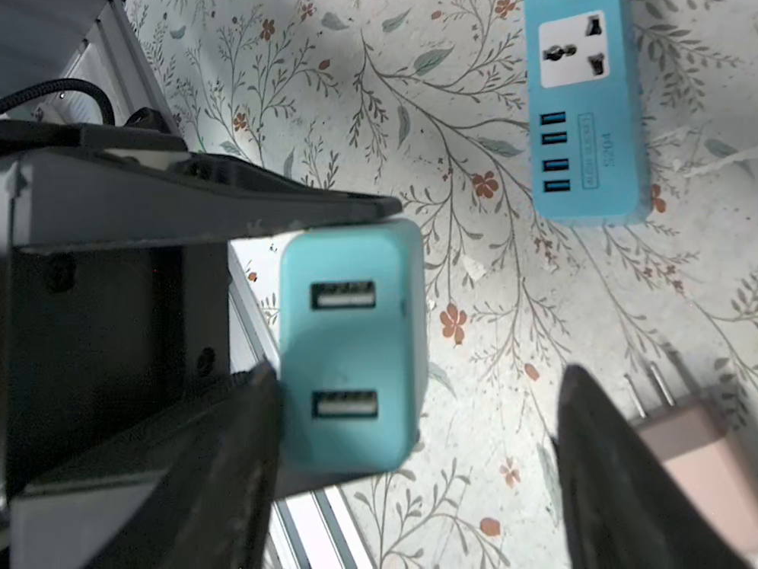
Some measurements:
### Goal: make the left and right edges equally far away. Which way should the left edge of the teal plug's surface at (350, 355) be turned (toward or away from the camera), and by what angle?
turn it 13 deg toward the camera

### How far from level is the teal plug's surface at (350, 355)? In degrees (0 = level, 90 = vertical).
29 deg

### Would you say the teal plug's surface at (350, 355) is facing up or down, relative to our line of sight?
down

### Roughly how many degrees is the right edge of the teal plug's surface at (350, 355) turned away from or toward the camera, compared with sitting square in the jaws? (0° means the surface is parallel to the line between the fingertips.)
6 deg toward

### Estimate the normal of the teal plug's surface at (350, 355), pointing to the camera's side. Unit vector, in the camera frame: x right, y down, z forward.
(-0.16, 0.18, -0.97)

